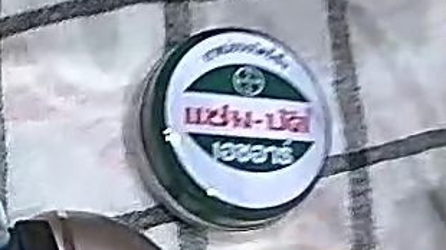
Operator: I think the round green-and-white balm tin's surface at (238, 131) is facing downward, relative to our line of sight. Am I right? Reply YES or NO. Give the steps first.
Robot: Normal (right, down, forward): [0.41, -0.30, -0.86]
Result: NO
